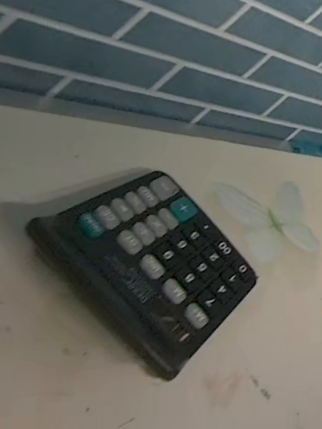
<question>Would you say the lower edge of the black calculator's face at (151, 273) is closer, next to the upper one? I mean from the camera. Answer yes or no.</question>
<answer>yes</answer>
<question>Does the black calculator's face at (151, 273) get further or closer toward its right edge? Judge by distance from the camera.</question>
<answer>further</answer>
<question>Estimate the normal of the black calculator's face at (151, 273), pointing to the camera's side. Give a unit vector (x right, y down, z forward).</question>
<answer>x=0.61, y=-0.58, z=-0.54</answer>
